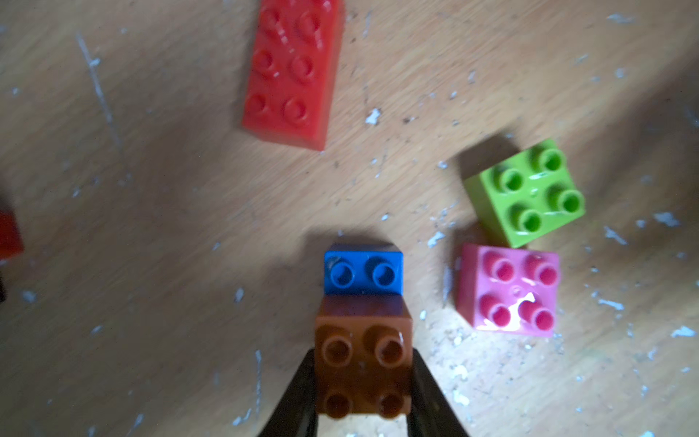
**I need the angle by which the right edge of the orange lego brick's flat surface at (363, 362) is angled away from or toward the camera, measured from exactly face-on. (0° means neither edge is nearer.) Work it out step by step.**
Normal (right, down, forward): x=-0.06, y=0.02, z=-1.00
Result: 0 deg.

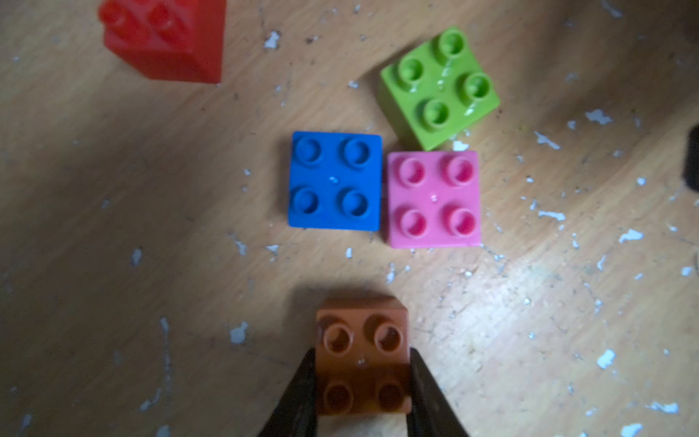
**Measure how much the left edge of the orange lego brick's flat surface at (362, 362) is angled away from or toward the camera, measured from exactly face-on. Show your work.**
Normal (right, down, forward): x=-0.01, y=-0.07, z=-1.00
Result: 3 deg toward the camera.

